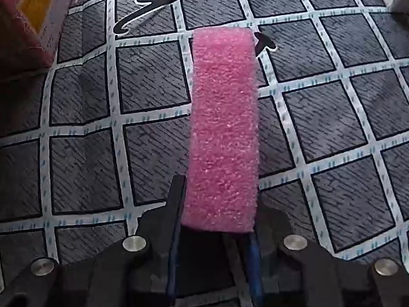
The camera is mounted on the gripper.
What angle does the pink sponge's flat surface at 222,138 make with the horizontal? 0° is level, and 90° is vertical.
5°

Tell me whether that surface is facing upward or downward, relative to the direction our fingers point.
Up

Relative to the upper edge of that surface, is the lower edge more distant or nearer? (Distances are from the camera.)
Nearer

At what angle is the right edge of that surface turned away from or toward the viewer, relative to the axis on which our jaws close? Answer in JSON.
{"direction": "toward", "degrees": 2}

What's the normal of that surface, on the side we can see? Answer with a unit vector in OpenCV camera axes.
x=-0.04, y=-0.21, z=-0.98

